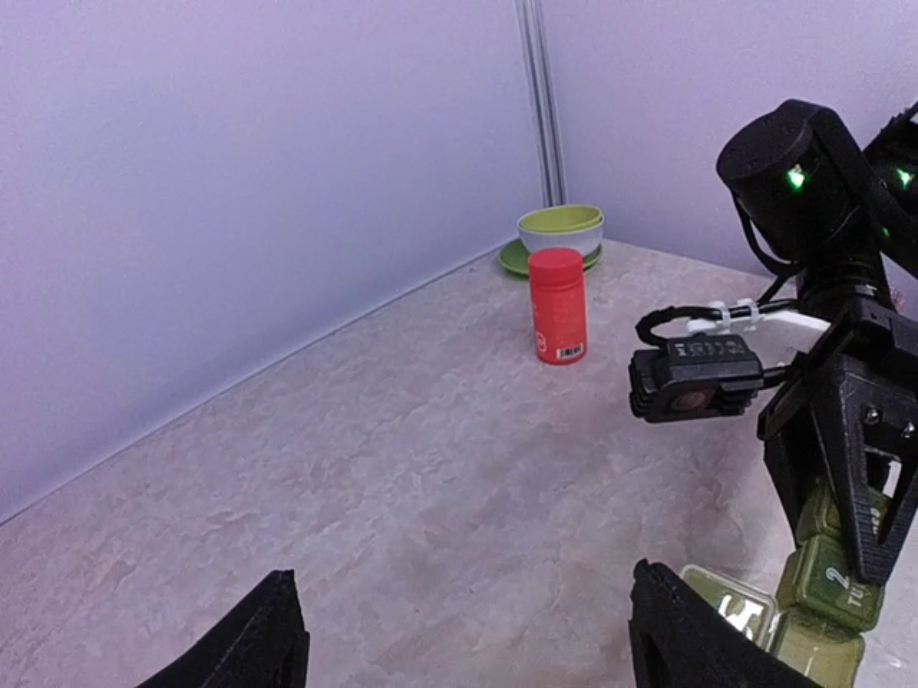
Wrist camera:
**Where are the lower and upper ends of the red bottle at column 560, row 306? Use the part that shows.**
column 564, row 362 and column 554, row 249

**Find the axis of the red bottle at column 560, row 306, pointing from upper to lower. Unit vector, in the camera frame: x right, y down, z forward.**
[0.17, 0.86, 0.48]

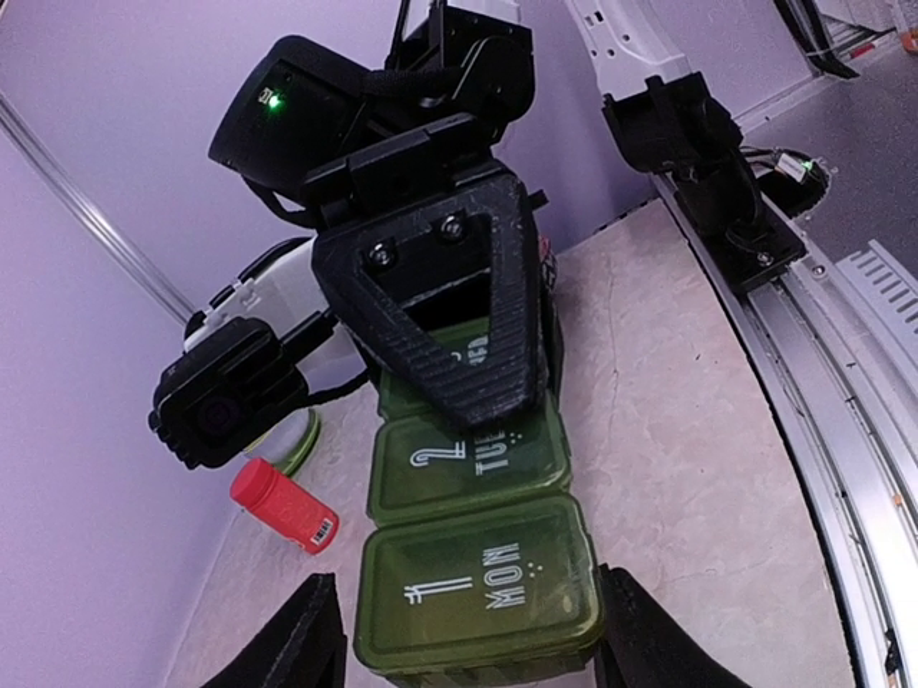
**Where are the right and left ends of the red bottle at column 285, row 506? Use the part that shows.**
column 331, row 540 and column 240, row 472

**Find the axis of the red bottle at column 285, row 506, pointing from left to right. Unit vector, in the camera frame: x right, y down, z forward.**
[0.62, 0.68, 0.39]

